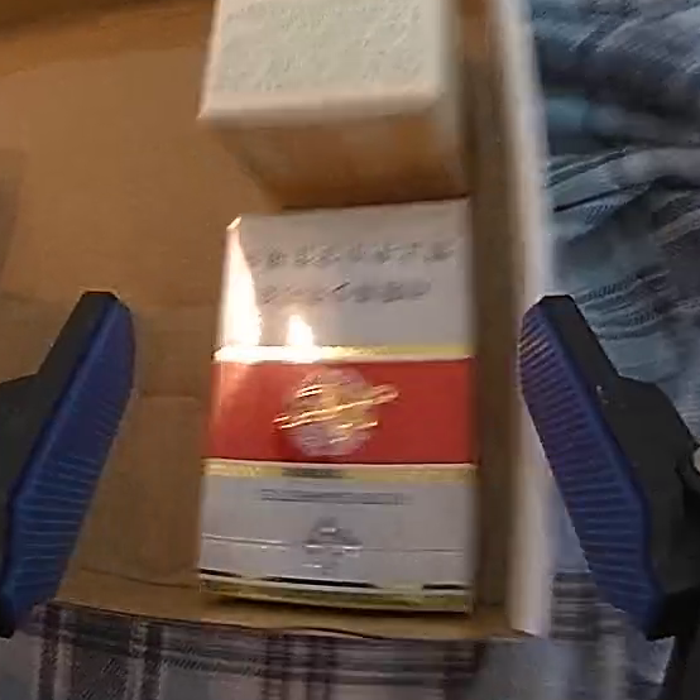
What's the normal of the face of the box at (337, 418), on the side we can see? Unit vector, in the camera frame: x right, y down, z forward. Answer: [-0.25, -0.24, -0.94]
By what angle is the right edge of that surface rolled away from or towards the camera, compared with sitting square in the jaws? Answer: towards the camera by 17°
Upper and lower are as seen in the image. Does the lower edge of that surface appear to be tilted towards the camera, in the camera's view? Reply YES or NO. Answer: YES
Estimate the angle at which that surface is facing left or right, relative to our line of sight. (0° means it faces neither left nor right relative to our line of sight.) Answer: left by 15°
